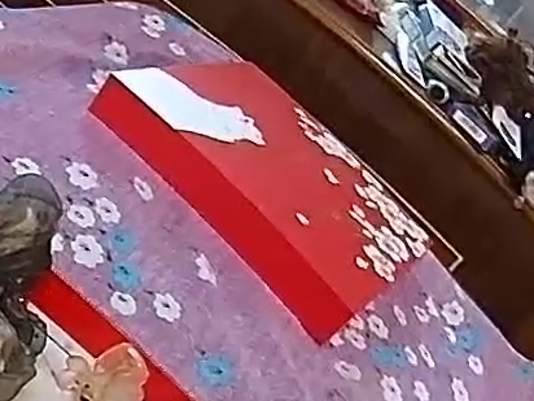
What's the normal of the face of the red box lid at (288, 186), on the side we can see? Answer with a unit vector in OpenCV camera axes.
x=0.59, y=-0.69, z=-0.42

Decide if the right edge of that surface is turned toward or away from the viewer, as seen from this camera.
Away from the viewer

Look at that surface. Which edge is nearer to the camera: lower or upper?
The lower edge

